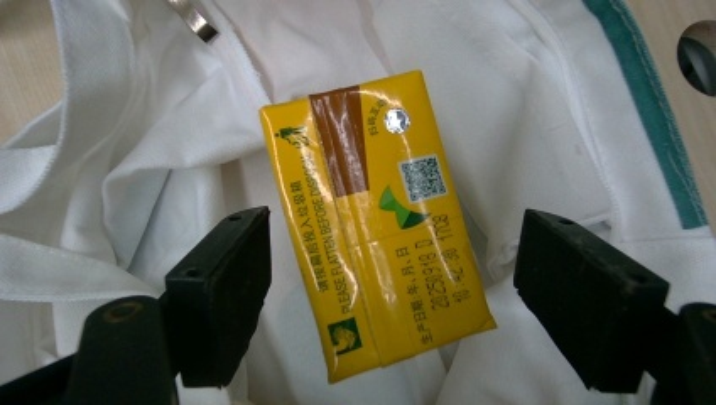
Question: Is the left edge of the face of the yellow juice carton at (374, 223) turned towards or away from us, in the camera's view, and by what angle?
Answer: towards by 9°

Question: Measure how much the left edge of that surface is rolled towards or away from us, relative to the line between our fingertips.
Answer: towards by 6°

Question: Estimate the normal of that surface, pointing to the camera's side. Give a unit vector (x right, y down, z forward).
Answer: x=0.12, y=-0.10, z=-0.99

